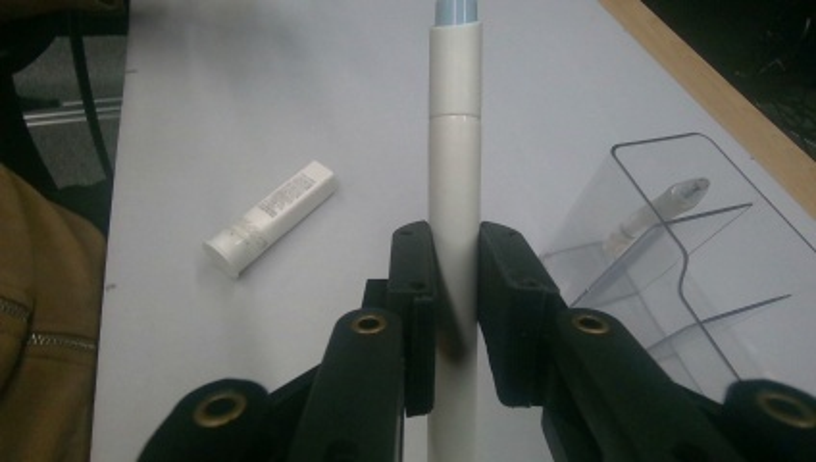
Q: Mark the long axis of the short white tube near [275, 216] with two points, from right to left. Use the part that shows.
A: [330, 171] and [217, 264]
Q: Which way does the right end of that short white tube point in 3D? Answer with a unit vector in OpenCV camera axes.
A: [0.55, -0.62, 0.56]
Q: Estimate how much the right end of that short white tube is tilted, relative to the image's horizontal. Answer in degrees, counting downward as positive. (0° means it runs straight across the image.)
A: -40
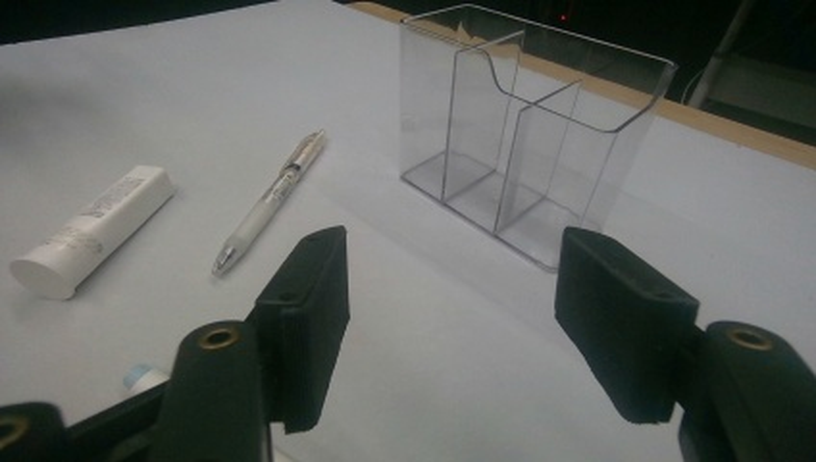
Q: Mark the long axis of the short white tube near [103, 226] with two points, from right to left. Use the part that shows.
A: [165, 170] and [30, 290]
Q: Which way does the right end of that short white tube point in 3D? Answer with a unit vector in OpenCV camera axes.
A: [0.12, -0.62, 0.78]
